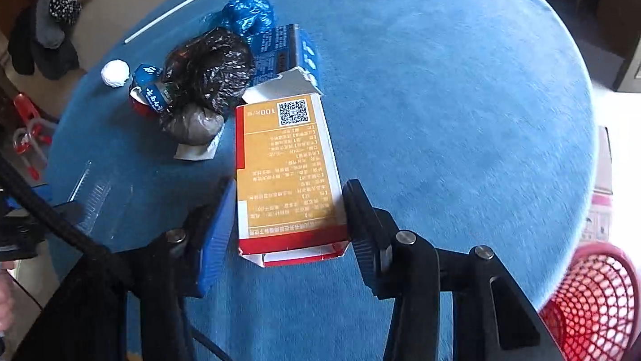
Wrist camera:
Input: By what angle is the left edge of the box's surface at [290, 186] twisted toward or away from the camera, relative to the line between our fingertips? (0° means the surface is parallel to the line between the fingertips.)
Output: 7° away
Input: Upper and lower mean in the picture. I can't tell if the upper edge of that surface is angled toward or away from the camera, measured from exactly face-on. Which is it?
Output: away
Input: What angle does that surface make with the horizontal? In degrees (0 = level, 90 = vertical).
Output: 10°
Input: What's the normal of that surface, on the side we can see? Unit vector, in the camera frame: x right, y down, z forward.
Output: [-0.03, -0.44, -0.90]
